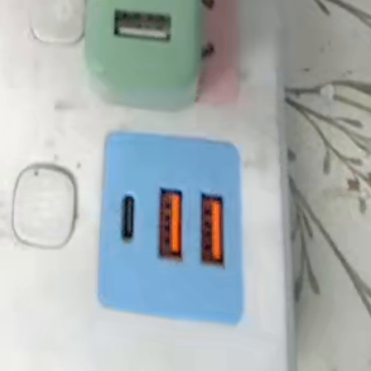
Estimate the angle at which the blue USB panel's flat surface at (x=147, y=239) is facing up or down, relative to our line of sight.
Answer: down by 3°
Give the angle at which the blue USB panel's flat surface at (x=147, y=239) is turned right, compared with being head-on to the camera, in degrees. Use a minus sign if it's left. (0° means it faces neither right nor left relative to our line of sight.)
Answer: 2
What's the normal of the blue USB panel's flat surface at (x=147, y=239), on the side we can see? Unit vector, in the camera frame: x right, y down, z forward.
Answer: (0.07, 0.00, -1.00)
